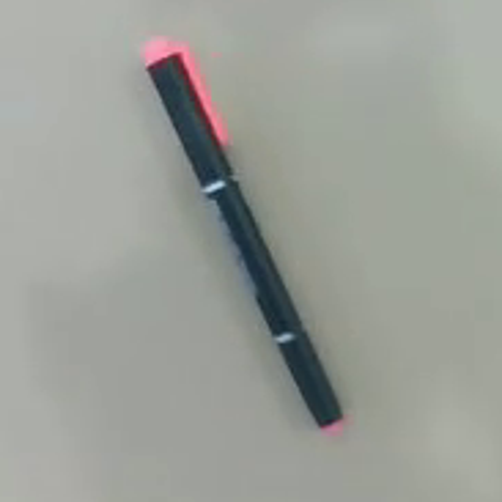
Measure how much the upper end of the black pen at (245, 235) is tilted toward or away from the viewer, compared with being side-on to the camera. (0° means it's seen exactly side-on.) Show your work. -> Ends: upper (157, 38); lower (334, 432)
Axis, lower to upper (right, down, forward): (-0.41, -0.91, -0.08)
Result: toward the viewer by 4°
